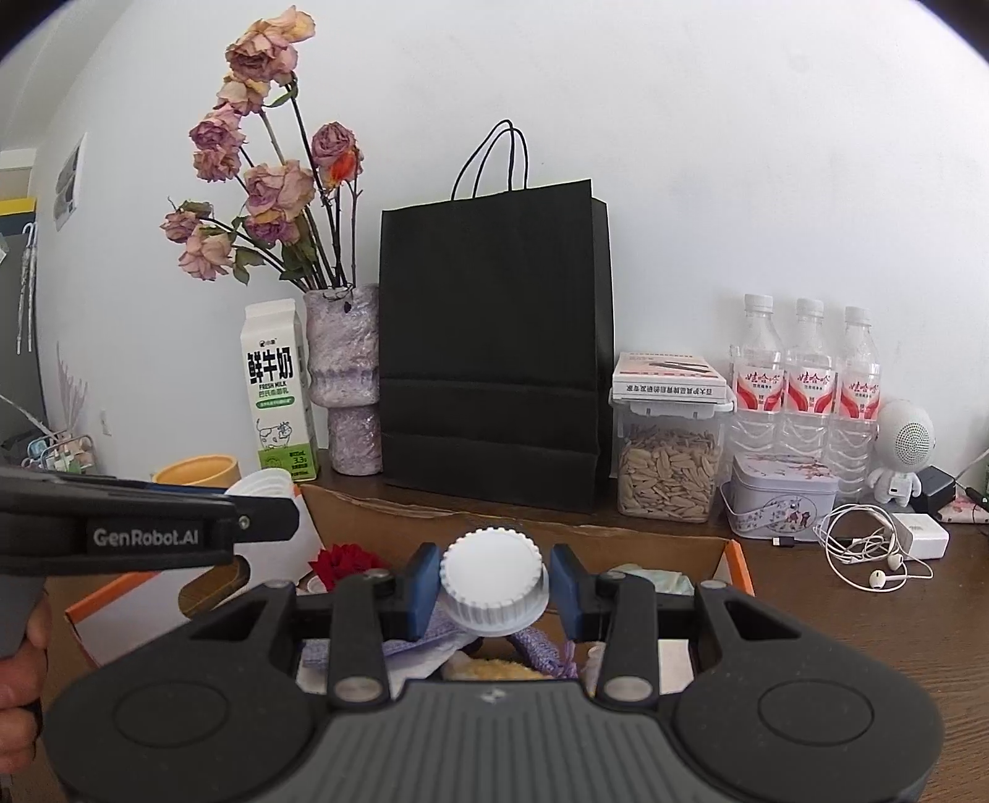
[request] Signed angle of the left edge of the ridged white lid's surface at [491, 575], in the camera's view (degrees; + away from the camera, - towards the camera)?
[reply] 7
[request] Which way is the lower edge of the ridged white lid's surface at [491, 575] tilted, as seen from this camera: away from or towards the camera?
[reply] towards the camera
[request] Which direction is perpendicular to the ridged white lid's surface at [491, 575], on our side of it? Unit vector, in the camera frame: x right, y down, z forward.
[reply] [-0.09, -0.89, -0.45]
